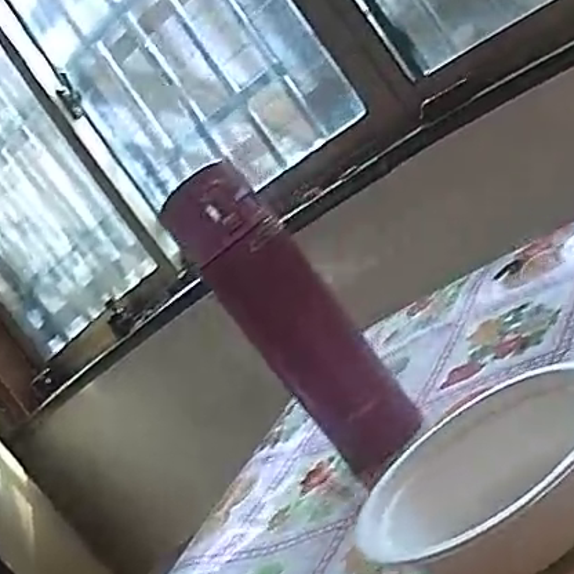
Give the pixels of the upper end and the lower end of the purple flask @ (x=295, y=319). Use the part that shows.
(x=189, y=176) and (x=403, y=462)
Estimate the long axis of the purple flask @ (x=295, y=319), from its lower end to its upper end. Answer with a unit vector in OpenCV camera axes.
[-0.60, -0.80, -0.09]
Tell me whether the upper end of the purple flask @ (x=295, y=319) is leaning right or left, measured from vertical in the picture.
left
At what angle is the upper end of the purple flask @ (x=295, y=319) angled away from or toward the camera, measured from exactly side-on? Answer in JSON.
{"direction": "toward", "degrees": 7}
